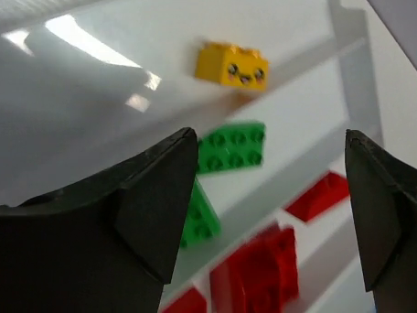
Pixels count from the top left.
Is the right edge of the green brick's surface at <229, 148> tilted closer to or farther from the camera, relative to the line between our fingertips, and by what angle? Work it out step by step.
Normal (right, down, forward): (0.51, 0.29, -0.81)
Line between the fingertips: (0.98, 0.02, -0.21)
Result: farther from the camera by 42°
